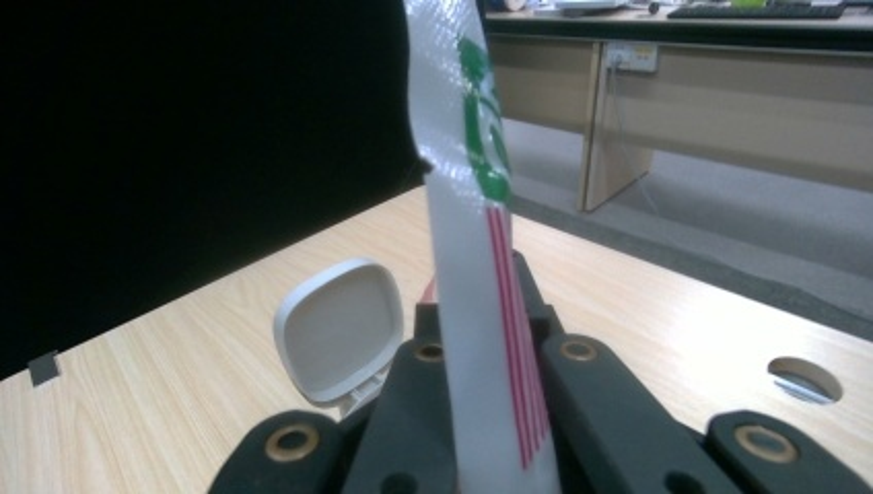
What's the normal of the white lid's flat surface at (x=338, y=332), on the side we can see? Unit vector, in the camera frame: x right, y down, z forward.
(0.73, 0.29, -0.61)

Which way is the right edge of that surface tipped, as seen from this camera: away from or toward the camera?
Away

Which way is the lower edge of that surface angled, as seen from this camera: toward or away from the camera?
Away

